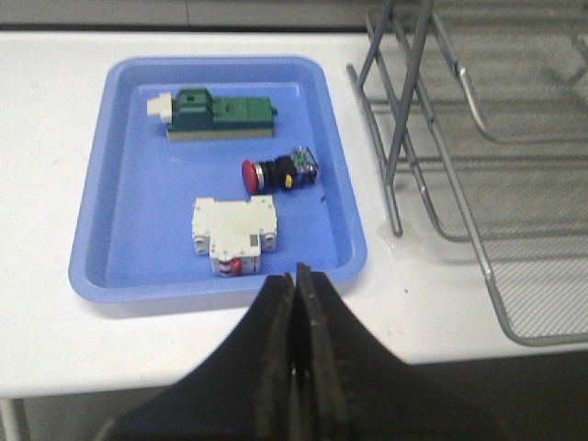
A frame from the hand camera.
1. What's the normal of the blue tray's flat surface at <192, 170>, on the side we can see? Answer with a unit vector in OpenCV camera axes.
[0.07, -0.55, -0.83]
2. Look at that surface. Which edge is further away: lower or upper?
upper
